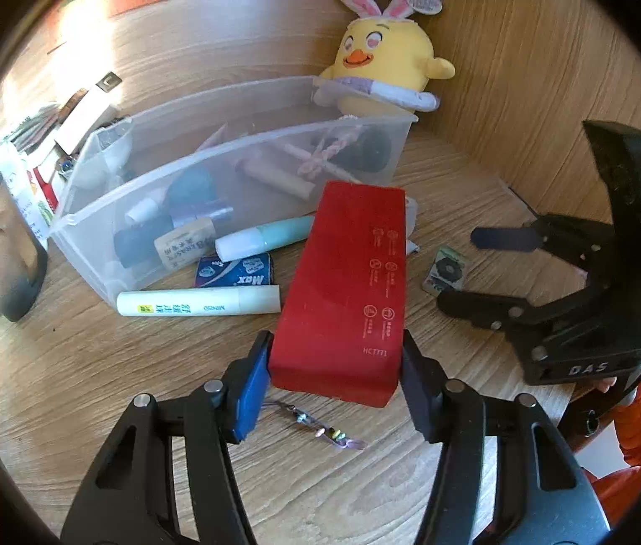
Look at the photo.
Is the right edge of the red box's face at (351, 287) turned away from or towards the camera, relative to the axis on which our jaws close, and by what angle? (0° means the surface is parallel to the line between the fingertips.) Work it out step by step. Normal (right, down, forward): x=-0.01, y=-0.55, z=-0.84
Line between the fingertips: x=1.00, y=0.01, z=-0.04
Result: 1 degree away from the camera
